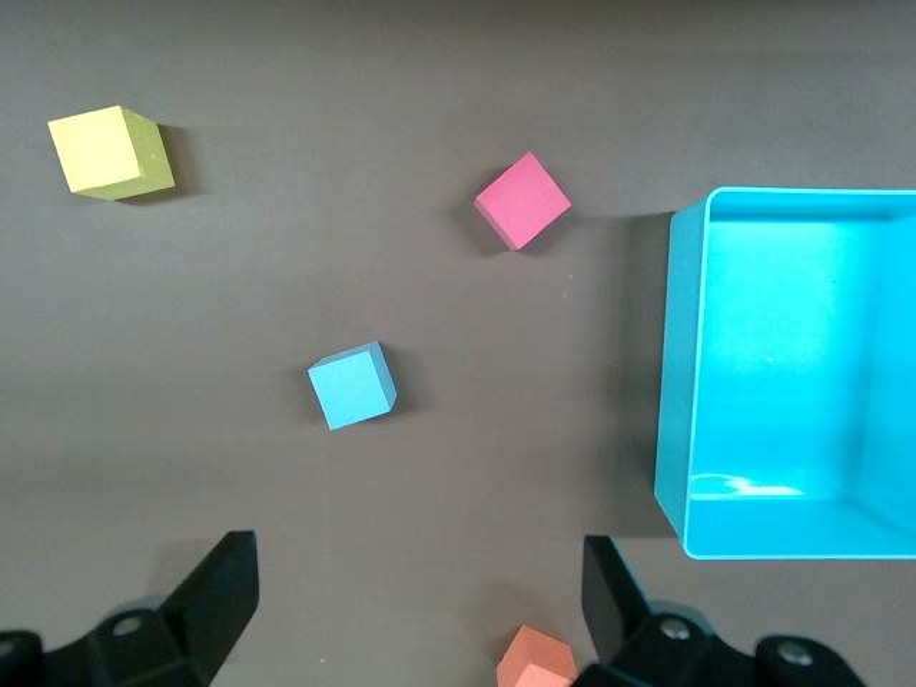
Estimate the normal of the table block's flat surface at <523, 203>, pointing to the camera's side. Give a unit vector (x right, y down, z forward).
(0.00, 0.14, -0.99)
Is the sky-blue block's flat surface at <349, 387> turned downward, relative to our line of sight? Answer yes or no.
Yes
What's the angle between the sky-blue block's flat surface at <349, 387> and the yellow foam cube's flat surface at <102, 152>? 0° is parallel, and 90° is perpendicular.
0°
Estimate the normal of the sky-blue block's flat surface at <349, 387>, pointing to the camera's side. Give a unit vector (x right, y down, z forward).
(0.01, 0.14, -0.99)
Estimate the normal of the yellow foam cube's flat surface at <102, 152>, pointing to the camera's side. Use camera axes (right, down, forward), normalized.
(0.01, 0.14, -0.99)
